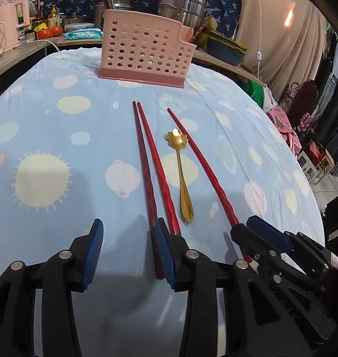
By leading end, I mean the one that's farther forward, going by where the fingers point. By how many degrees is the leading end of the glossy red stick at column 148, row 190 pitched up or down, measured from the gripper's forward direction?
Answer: up by 41 degrees
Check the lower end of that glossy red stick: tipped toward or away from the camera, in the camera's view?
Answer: toward
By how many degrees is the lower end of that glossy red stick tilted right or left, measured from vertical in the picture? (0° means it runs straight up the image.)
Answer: right by 8 degrees
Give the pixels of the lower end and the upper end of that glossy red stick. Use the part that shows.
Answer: column 159, row 279 and column 134, row 101
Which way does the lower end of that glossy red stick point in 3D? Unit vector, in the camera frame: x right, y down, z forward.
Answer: [0.19, 0.83, -0.52]
